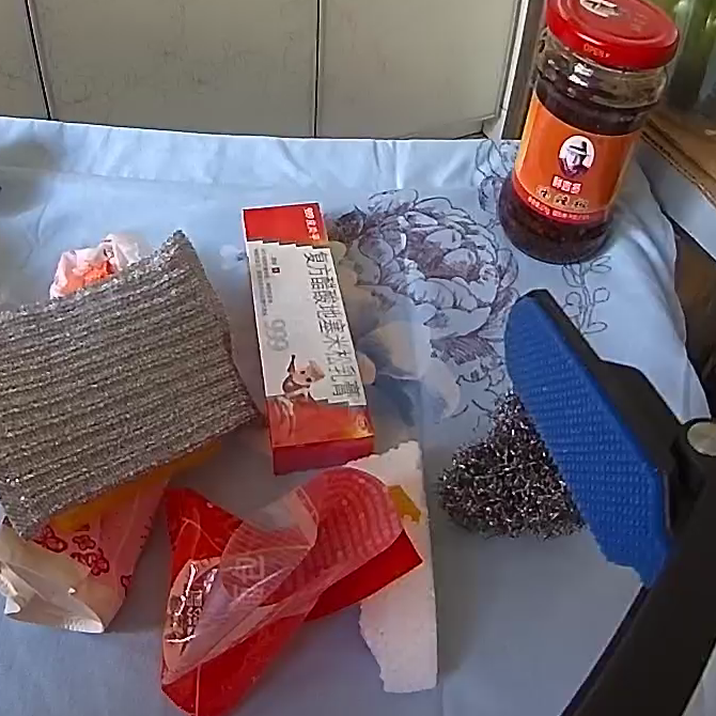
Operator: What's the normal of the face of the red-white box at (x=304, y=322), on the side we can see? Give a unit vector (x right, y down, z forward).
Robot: [0.08, -0.56, -0.82]
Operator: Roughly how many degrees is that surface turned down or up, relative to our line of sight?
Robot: Up by 37 deg.
